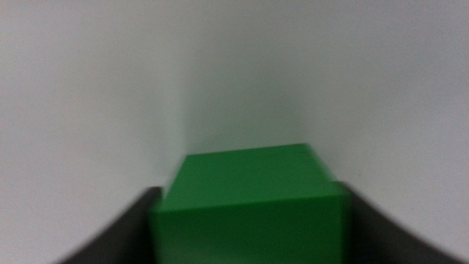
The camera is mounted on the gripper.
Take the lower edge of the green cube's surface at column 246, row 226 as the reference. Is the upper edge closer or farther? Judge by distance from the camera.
Closer.

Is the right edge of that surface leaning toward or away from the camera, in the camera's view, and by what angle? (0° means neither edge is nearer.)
4° away.

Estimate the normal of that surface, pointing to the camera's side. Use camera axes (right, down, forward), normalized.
x=0.03, y=0.21, z=-0.98

